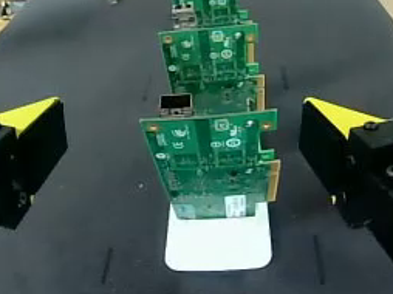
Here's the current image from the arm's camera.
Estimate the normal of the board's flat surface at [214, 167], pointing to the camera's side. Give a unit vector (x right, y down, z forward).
(-0.03, 0.80, -0.59)
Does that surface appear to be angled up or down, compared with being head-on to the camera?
down
